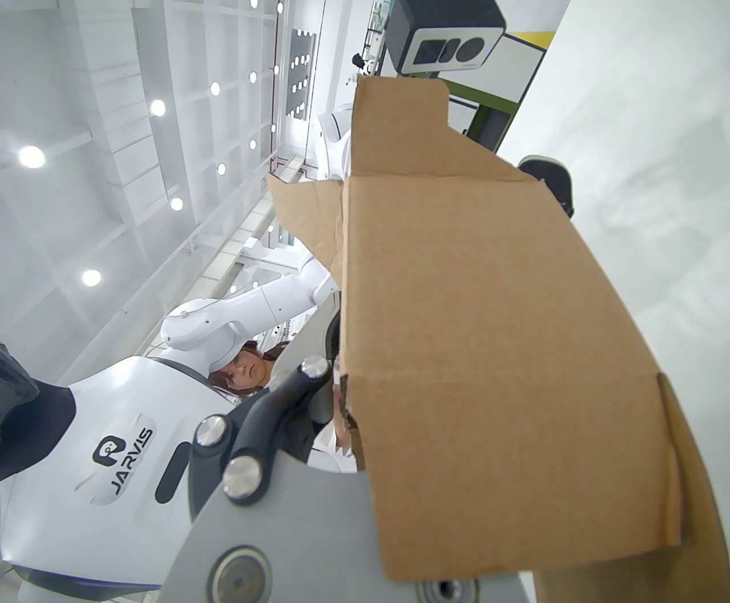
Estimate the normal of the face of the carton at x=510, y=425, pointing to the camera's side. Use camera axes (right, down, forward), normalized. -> x=0.02, y=-0.43, z=-0.90
